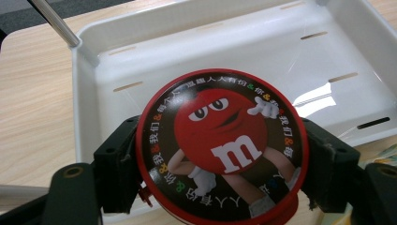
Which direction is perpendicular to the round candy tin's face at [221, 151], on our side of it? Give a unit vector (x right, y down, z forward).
[-0.01, -0.50, -0.87]
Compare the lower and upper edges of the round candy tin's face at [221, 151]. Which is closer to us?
Lower.
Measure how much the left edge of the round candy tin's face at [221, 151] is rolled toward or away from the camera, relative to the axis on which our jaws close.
0°.
